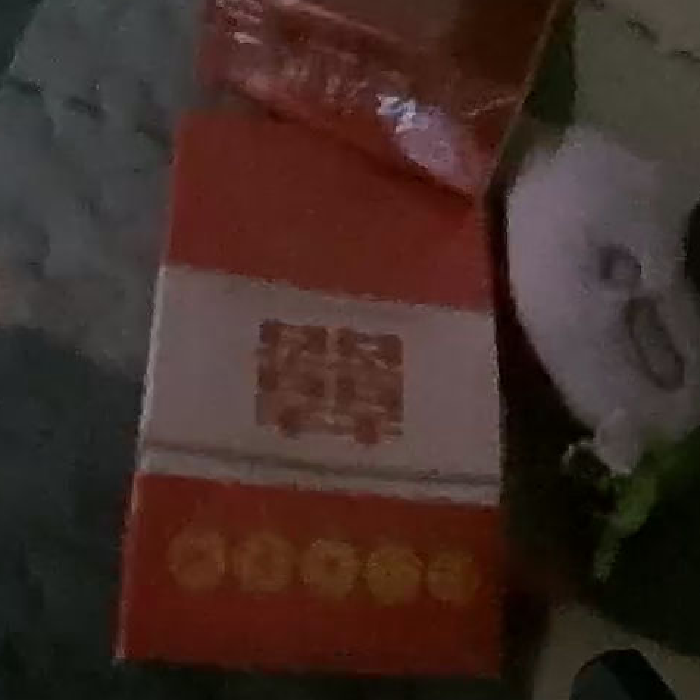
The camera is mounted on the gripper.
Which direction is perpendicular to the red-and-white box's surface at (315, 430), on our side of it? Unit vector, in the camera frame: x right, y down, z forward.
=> (0.26, -0.44, -0.86)
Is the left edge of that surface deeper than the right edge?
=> no
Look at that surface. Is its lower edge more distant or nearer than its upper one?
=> nearer
